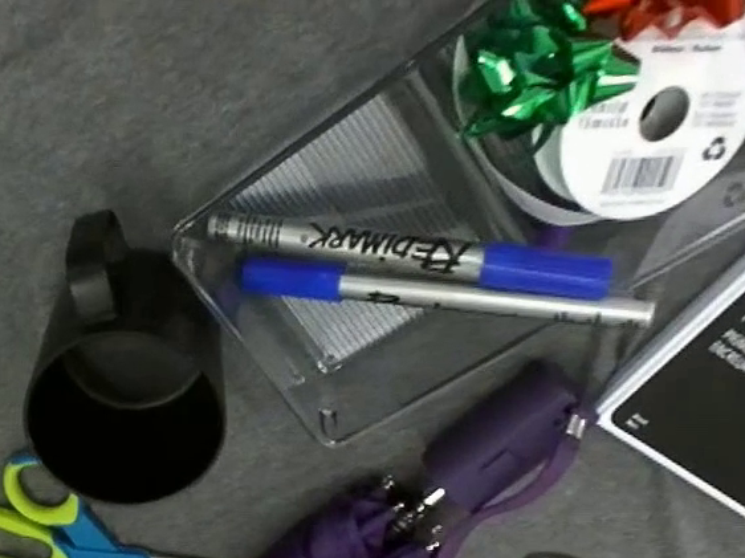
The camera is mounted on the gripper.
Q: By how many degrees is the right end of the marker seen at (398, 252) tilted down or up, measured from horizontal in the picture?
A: 8° down.
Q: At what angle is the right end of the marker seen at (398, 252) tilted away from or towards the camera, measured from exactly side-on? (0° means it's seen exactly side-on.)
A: 11° towards.
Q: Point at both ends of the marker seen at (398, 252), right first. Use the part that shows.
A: (610, 284) and (207, 224)
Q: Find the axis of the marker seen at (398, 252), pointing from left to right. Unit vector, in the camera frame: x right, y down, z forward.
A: x=0.96, y=0.19, z=-0.20
